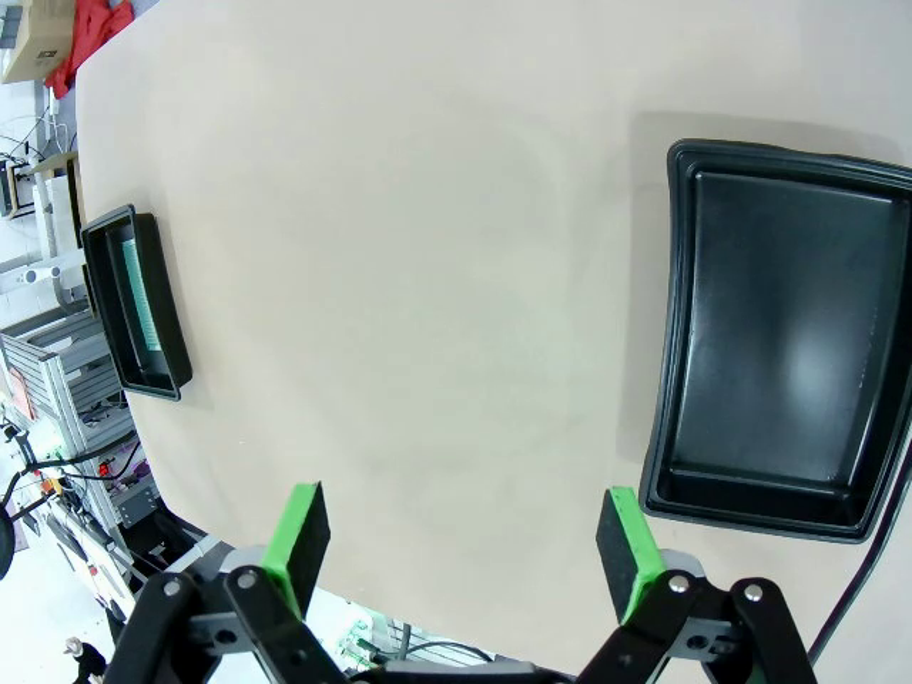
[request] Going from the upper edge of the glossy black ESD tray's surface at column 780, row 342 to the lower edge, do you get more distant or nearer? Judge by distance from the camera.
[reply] more distant
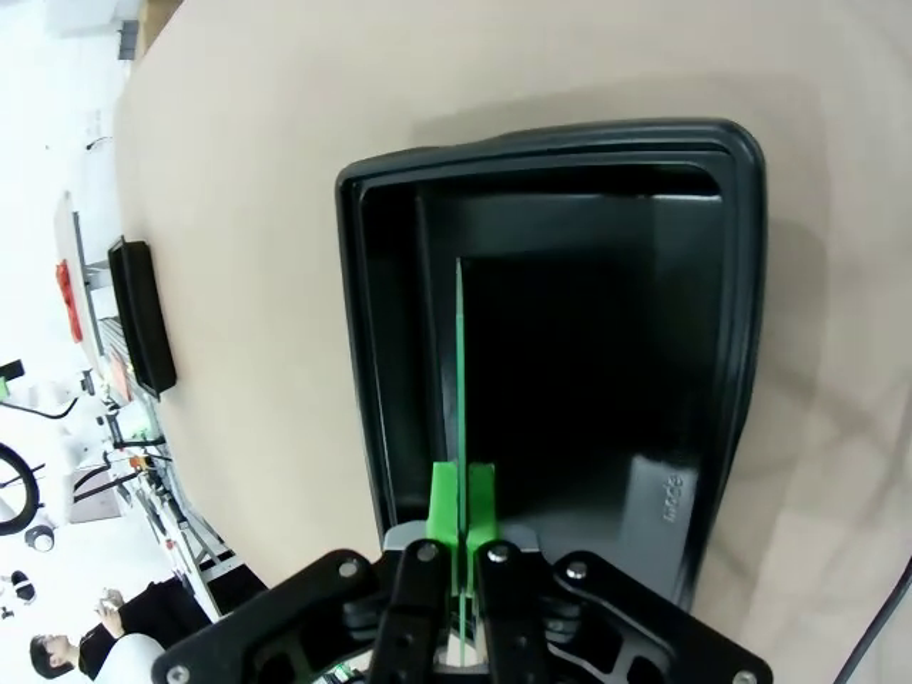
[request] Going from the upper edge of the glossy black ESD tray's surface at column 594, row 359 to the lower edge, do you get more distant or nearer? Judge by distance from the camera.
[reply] more distant
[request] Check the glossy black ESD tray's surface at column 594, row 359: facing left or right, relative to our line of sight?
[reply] left
